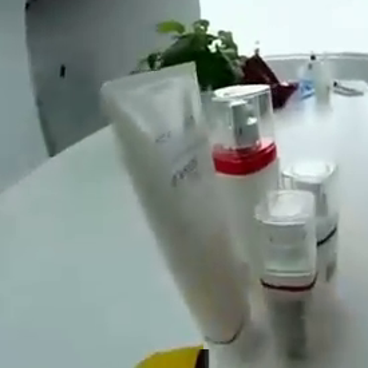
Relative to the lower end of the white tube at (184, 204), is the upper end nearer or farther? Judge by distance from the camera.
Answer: Nearer.
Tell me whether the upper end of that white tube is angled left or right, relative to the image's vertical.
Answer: Left.
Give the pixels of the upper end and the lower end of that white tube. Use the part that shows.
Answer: (149, 68) and (237, 336)
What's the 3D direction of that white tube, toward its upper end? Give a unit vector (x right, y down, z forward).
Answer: x=-0.28, y=-0.88, z=-0.39
